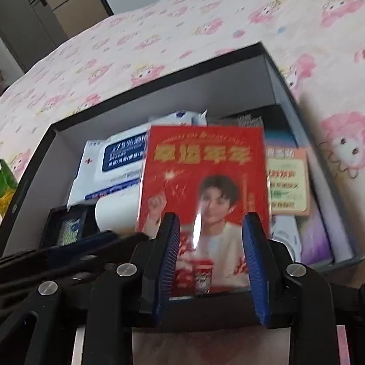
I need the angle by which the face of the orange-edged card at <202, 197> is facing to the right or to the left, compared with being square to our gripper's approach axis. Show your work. Normal (right, down, forward): (-0.06, -0.35, -0.93)
Fingers: (0.10, -0.37, 0.92)
Result: Right by 3 deg.
